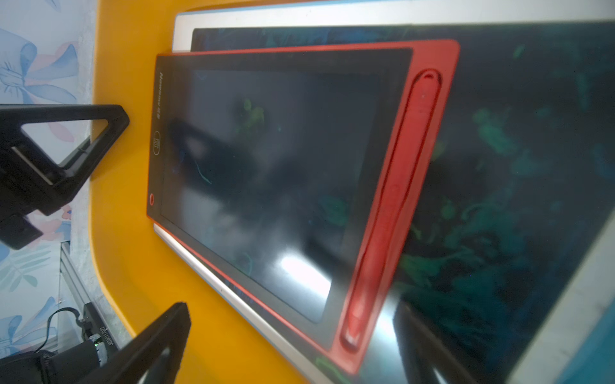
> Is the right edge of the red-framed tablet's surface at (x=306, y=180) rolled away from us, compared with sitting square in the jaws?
No
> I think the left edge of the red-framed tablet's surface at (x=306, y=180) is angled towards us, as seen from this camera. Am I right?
No
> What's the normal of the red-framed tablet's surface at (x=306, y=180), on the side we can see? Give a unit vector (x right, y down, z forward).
x=-0.51, y=0.07, z=-0.86
